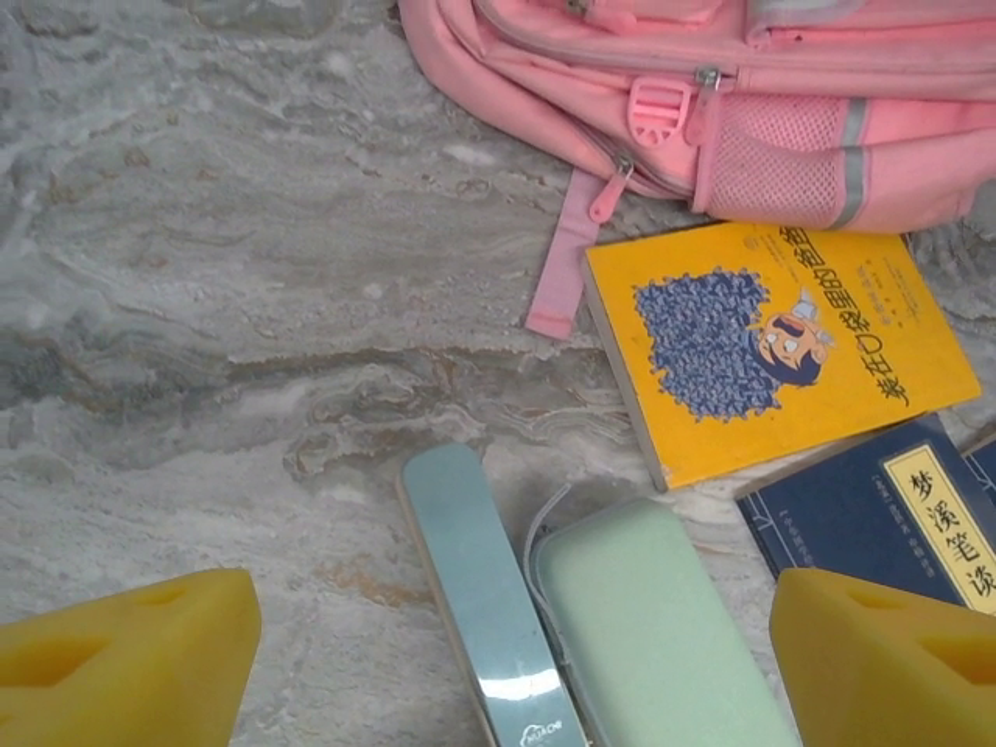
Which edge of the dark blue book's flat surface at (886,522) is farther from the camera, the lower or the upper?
Upper.

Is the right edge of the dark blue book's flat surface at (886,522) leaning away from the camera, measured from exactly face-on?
Yes.

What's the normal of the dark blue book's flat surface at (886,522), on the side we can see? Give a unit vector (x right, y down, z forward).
[0.07, -0.32, -0.94]

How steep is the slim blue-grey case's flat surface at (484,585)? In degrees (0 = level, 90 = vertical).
8 degrees.

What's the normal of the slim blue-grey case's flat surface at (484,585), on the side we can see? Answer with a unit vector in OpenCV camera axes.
[0.07, -0.22, -0.97]

